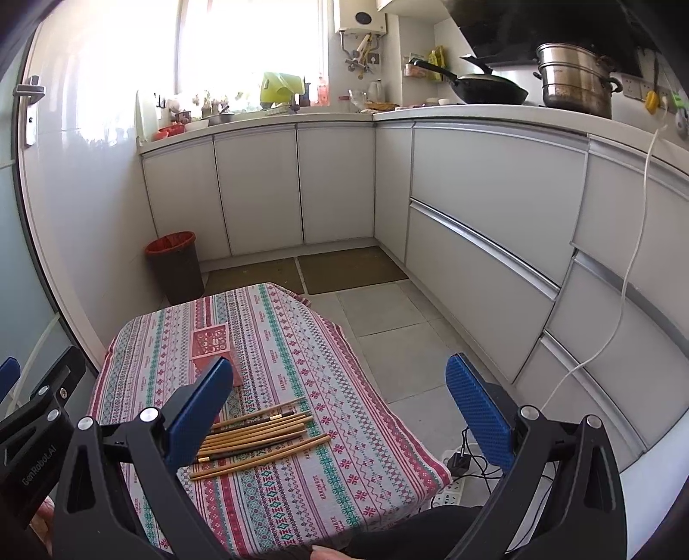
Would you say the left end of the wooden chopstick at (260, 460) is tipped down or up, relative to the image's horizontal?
down
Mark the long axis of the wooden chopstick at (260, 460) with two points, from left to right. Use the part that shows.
(189, 477) and (329, 435)
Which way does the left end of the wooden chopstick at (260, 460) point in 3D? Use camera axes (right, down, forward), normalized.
x=-0.89, y=0.25, z=-0.39
